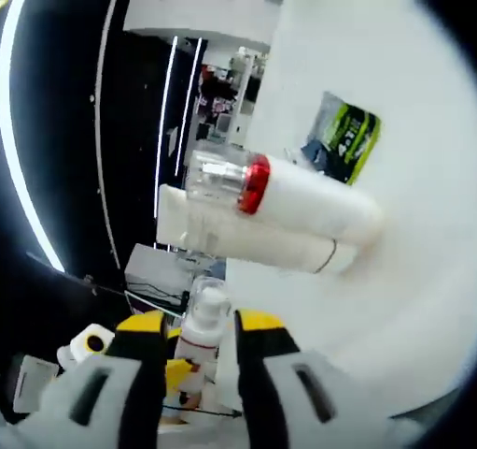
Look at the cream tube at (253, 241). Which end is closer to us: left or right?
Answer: The left end.
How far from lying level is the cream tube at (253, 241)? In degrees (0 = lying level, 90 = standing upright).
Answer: 86°.
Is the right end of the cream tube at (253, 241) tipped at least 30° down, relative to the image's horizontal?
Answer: No.
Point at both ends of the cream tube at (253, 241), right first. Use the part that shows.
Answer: (353, 265) and (152, 216)
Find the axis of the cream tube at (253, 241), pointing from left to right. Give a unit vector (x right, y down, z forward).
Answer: (0.96, 0.24, 0.14)
